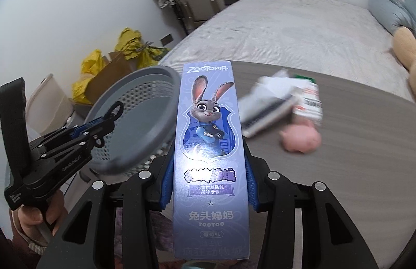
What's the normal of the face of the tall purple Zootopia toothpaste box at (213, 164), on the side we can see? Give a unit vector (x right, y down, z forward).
[-0.07, -0.41, -0.91]
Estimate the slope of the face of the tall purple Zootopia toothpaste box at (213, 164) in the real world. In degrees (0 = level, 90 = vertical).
14°
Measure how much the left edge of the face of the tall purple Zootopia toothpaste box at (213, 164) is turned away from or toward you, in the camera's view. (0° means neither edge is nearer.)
Away by 2°
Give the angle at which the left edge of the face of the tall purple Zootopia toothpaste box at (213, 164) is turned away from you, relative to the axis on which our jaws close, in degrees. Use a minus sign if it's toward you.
4
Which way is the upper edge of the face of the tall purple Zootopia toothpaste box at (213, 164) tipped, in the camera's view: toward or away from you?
Away
